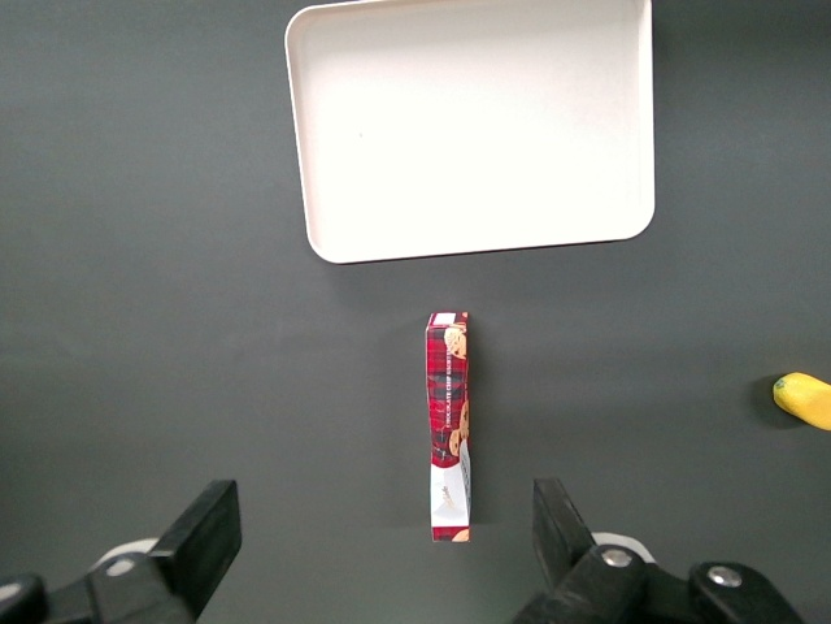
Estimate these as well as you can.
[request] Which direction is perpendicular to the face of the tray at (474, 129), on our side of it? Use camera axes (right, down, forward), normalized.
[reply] (-0.04, 0.16, -0.99)
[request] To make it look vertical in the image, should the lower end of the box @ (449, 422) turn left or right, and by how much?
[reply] Turn it left by 3°.
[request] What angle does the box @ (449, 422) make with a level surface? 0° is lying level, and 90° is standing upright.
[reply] 4°.
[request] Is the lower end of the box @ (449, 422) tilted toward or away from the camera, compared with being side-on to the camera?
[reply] Away.
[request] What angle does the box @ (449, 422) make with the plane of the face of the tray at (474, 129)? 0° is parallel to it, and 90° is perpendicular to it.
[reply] 3°.
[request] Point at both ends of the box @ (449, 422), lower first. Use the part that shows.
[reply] (454, 541) and (443, 312)
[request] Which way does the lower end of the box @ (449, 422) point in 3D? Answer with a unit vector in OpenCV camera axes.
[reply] (0.06, 0.98, 0.21)
